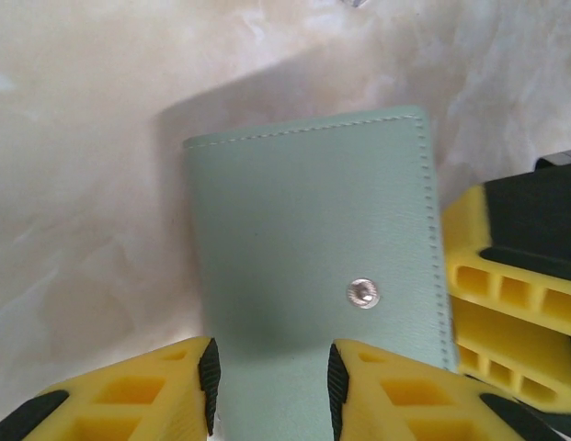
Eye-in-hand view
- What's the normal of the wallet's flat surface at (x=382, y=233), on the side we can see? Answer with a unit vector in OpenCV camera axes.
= (0.24, 0.07, -0.97)
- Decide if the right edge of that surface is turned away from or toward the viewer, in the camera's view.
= away
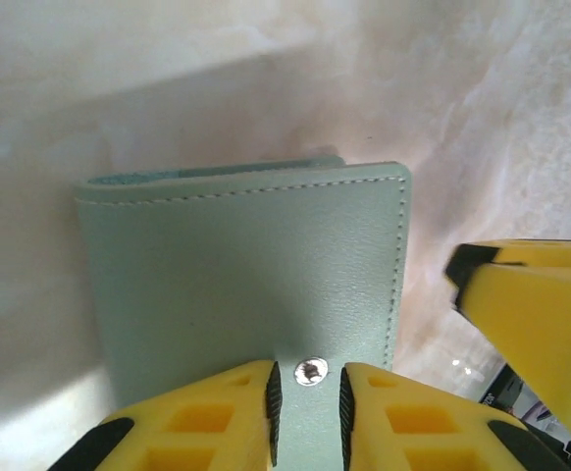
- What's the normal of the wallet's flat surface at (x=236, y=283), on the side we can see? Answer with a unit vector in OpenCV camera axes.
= (0.36, 0.35, -0.86)
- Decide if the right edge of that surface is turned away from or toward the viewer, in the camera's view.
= away
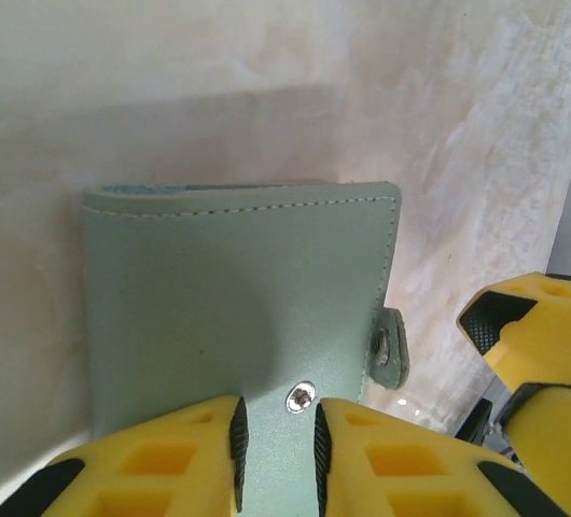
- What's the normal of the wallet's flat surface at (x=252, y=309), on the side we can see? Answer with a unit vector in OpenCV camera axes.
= (0.56, 0.30, -0.77)
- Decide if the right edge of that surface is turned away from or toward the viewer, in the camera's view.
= away
